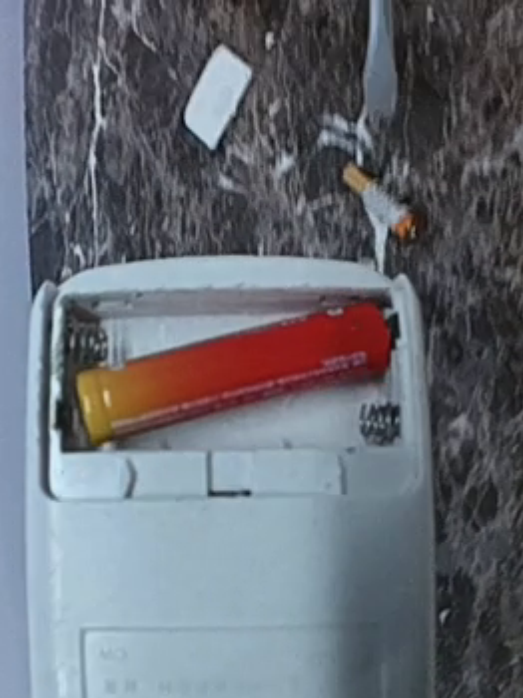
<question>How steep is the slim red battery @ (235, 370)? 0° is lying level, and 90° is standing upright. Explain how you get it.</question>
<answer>Ends: left (81, 412); right (391, 333)
Axis, right to left (right, down, forward): (-0.96, 0.24, -0.13)
Up: (-0.77, 0.00, -0.64)
Result: 55°.</answer>
